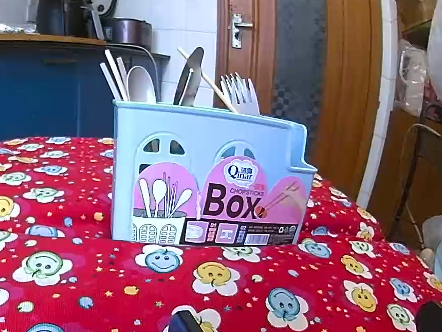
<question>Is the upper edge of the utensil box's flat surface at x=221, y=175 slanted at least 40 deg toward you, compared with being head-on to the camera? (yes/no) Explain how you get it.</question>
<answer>Normal (right, down, forward): [0.37, 0.24, -0.90]
Result: no</answer>
